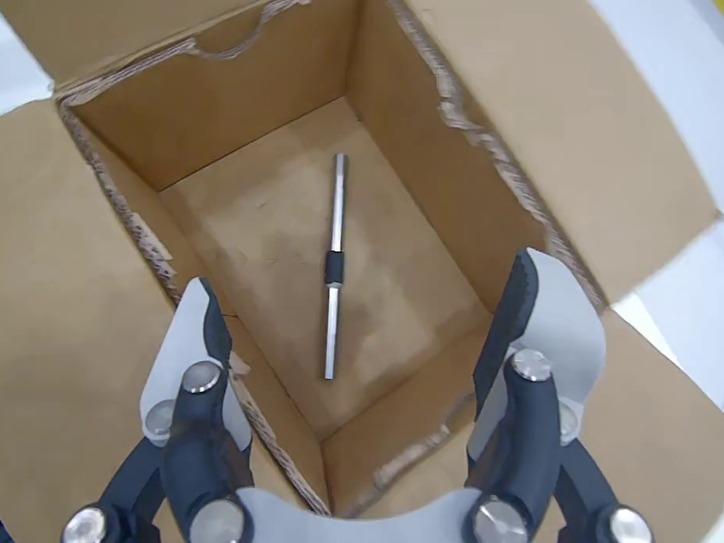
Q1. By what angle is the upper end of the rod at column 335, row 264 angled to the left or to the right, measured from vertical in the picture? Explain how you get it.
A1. Ends: upper column 340, row 152; lower column 328, row 379
Result: To the right by 3 degrees.

